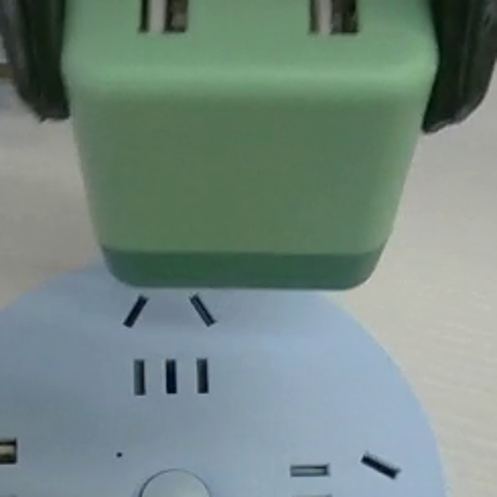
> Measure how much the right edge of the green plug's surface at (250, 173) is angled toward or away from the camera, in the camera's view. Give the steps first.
Normal (right, down, forward): (-0.01, 0.79, -0.61)
Result: 0 degrees
